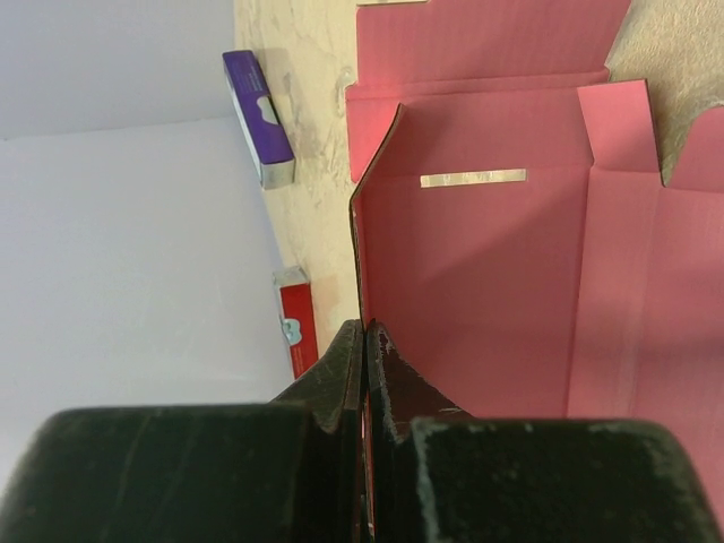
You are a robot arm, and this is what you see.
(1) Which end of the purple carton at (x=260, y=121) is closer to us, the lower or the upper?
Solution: the lower end
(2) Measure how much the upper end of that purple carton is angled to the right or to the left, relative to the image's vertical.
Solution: to the left by 21°
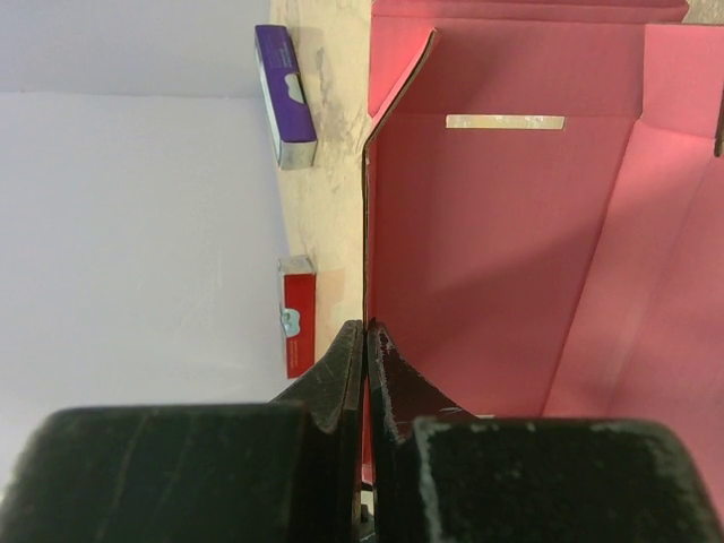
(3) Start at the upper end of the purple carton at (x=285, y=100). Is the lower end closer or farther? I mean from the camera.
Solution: closer
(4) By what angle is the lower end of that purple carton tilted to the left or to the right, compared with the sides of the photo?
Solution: to the right by 11°
